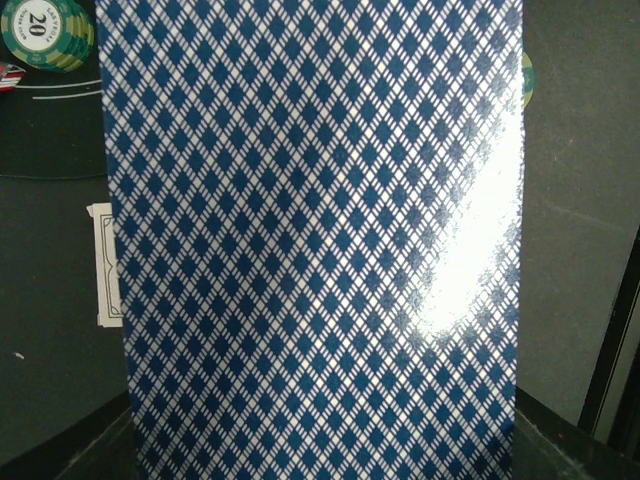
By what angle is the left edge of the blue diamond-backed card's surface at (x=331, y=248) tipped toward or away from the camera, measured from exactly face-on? 0 deg.
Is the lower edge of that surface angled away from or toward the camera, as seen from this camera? Away.
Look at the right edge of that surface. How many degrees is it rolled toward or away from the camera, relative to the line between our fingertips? 1 deg toward.
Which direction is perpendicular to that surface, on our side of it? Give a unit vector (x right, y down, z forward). [-0.03, 0.12, -0.99]
